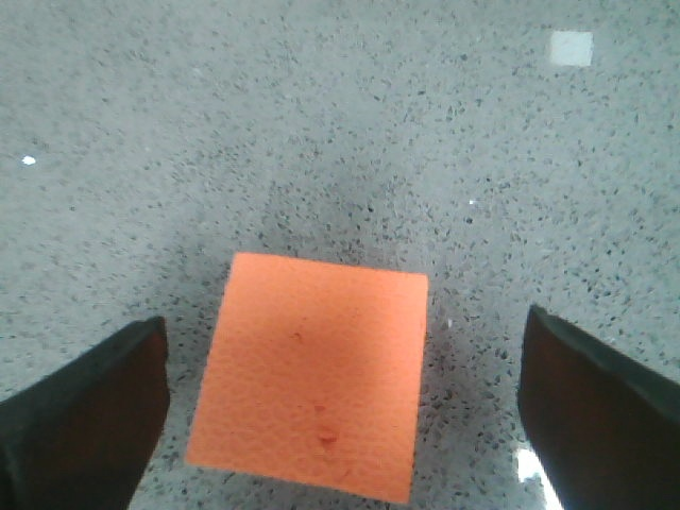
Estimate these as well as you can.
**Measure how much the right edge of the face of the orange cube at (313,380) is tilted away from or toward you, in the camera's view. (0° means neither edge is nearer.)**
10 degrees toward

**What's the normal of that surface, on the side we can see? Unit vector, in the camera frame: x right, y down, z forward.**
x=-0.12, y=-0.33, z=-0.94

